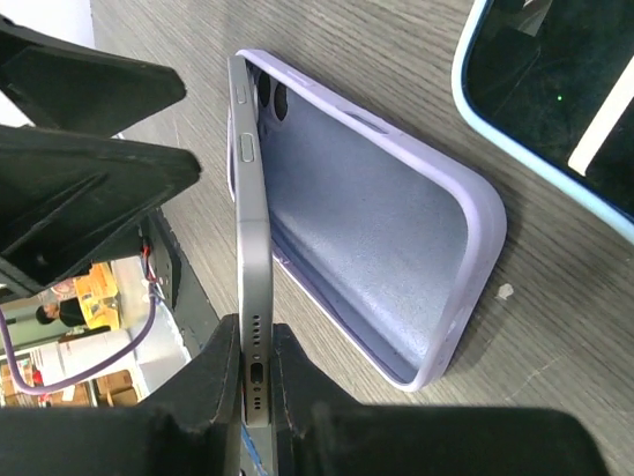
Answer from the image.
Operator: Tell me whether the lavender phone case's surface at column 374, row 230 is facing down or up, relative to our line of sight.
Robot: down
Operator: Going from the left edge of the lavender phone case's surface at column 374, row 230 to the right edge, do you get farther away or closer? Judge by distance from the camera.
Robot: closer
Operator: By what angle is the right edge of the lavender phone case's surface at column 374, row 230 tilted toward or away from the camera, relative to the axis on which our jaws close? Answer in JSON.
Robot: {"direction": "toward", "degrees": 62}
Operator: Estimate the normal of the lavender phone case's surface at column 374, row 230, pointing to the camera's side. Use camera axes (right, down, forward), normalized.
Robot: x=-0.83, y=0.18, z=-0.52
